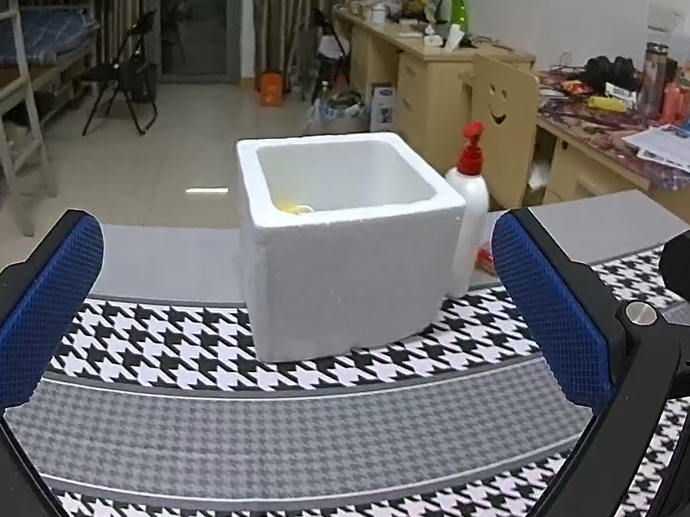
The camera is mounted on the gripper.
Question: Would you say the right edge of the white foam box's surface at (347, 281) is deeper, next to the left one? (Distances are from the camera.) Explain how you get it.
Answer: Normal (right, down, forward): [0.29, 0.60, -0.75]
Result: Yep.

